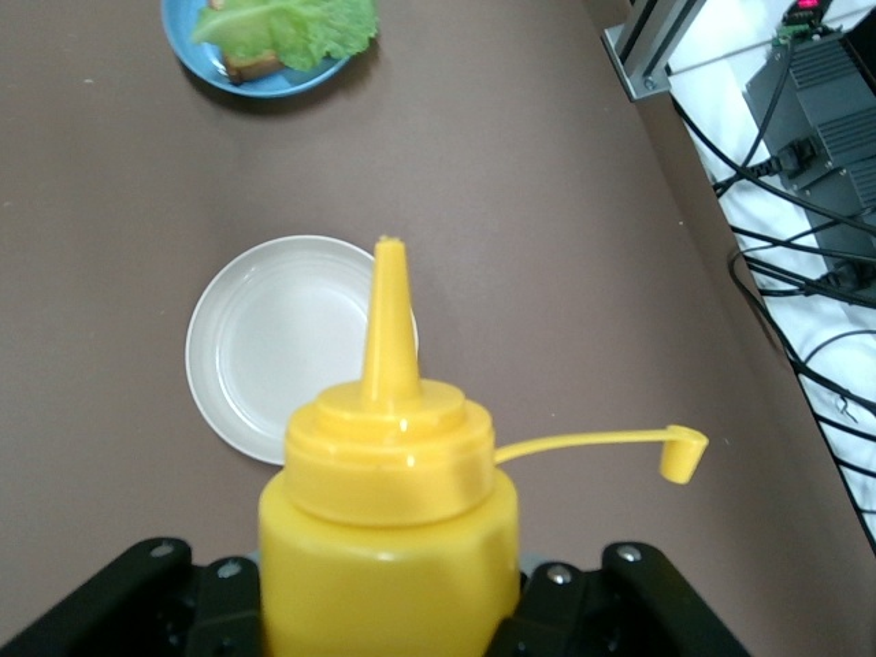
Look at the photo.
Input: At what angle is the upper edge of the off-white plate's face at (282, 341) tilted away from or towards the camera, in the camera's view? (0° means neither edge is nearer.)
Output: Away by 8 degrees
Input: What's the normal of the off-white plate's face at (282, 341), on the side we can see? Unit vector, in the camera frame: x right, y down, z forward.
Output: [0.01, -0.15, -0.99]
